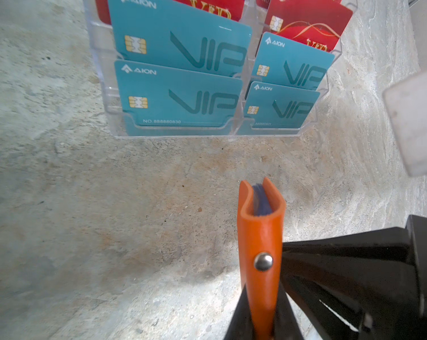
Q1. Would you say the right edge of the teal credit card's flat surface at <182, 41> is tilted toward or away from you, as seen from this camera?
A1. away

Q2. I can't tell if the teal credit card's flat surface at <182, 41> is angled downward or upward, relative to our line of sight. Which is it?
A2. down

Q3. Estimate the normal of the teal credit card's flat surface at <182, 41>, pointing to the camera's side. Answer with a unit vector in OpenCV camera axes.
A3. (0.28, 0.75, -0.60)

